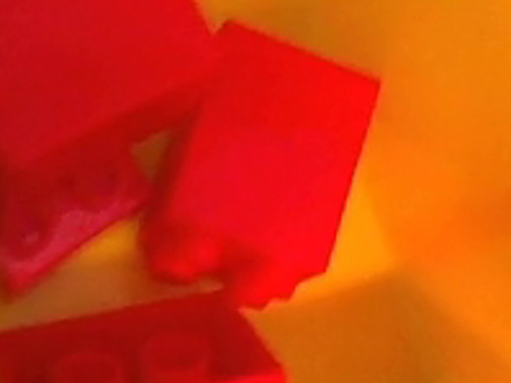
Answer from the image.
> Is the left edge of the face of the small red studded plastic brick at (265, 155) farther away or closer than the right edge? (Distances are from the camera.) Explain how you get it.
Normal (right, down, forward): x=0.27, y=-0.20, z=-0.94
Result: Closer.
